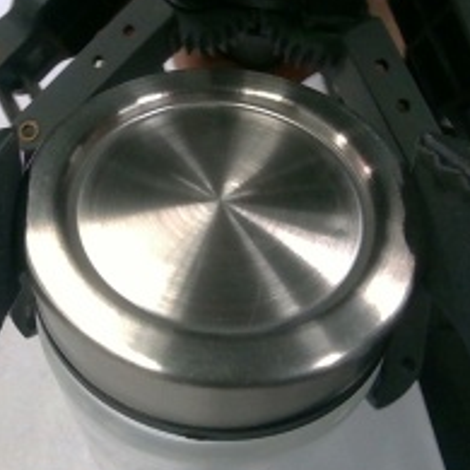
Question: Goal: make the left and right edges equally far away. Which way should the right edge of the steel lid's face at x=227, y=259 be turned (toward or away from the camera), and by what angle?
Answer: Turn it 7° toward the camera.

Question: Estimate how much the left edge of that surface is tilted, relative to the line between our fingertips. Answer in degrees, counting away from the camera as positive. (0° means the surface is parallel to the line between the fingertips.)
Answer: -2

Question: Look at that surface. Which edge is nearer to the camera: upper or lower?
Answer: Lower.

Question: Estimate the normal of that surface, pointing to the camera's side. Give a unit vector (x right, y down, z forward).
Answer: (0.11, -0.50, -0.86)

